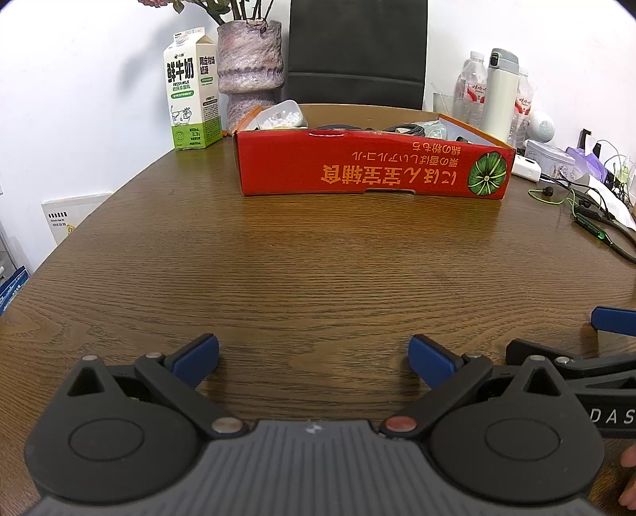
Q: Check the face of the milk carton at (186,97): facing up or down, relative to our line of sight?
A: Down
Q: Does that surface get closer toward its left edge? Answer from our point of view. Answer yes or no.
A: No
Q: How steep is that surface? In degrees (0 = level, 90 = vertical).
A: 89°
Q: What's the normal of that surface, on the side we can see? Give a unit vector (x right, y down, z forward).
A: x=-0.16, y=0.58, z=-0.79
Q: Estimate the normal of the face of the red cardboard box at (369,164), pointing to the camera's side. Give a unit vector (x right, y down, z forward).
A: x=0.08, y=0.63, z=-0.77
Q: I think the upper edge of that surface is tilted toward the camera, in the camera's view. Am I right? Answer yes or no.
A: Yes
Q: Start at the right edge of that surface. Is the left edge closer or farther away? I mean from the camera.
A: Closer
